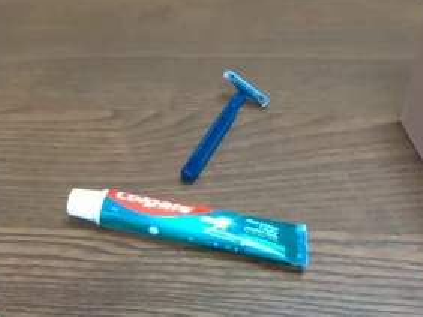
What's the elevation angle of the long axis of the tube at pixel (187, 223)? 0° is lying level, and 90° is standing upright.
3°
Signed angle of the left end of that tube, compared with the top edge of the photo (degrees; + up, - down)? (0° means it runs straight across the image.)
11
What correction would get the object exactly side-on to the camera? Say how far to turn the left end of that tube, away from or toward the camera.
turn it 6° toward the camera
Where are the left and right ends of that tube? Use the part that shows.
(68, 201) and (308, 246)
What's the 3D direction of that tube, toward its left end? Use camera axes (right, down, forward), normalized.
(-0.98, -0.16, 0.07)
